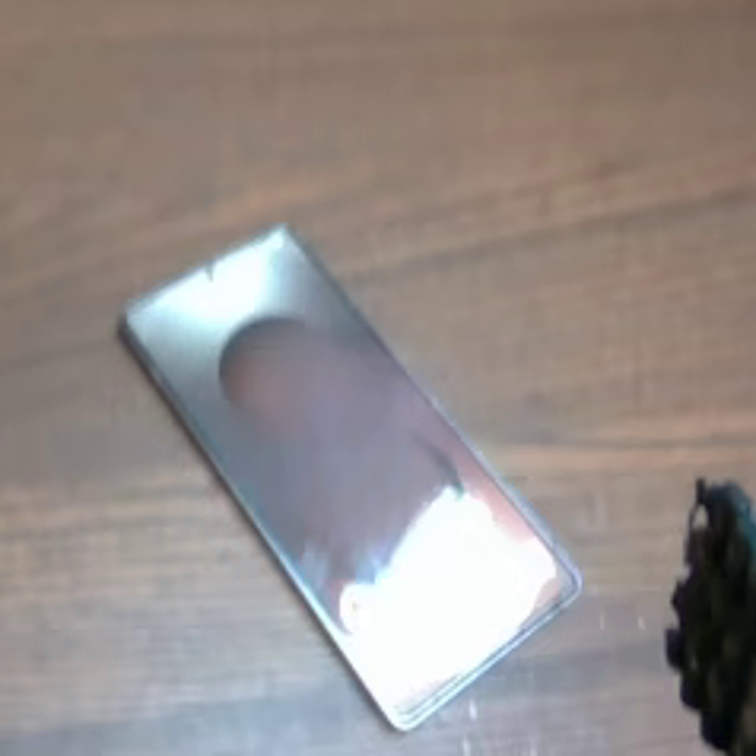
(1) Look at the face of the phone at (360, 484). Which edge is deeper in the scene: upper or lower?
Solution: upper
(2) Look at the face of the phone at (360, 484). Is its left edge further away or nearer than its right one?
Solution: nearer
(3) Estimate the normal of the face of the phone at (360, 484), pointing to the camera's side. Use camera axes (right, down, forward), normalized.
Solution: (0.19, -0.44, -0.88)
